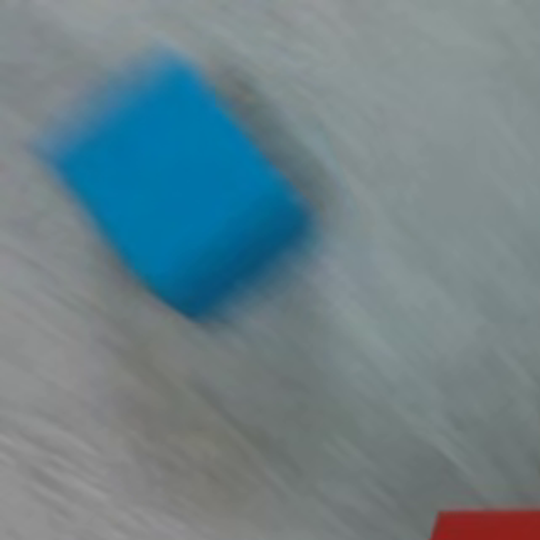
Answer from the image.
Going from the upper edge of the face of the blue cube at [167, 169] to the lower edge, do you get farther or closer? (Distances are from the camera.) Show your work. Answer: Normal (right, down, forward): x=-0.17, y=-0.11, z=-0.98
Result: closer
